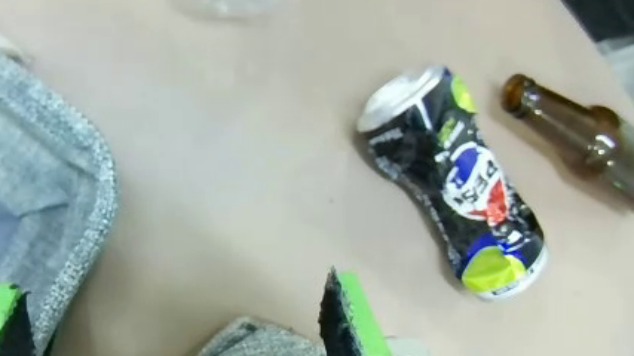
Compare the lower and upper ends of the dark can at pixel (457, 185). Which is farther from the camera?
lower
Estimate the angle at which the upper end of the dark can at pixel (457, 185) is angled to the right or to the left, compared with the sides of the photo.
left by 32°
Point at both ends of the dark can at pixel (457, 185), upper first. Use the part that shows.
(388, 82) and (519, 292)
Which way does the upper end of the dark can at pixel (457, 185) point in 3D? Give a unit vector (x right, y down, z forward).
x=-0.59, y=-0.79, z=-0.19
